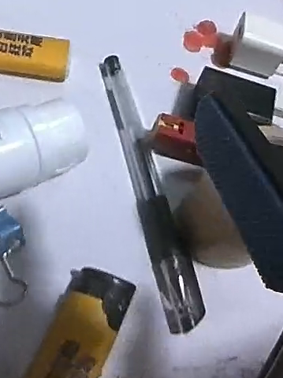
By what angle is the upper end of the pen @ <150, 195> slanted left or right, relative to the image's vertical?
16 degrees left
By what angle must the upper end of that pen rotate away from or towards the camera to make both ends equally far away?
Turn it 23 degrees towards the camera
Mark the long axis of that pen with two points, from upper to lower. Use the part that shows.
<107, 56> and <188, 332>
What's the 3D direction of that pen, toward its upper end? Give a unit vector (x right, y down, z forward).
[-0.27, -0.89, 0.38]
